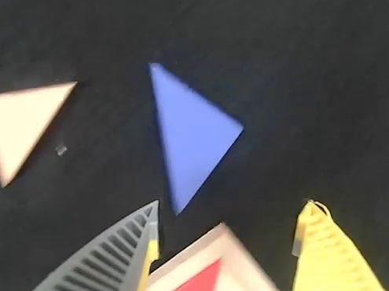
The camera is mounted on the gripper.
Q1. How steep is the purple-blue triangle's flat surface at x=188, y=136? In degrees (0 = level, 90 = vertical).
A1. 0°

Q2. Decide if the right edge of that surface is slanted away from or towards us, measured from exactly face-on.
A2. away from us

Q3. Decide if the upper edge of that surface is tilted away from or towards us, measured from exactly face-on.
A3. towards us

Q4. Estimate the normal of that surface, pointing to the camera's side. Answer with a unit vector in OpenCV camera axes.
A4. [0.20, 0.28, -0.94]

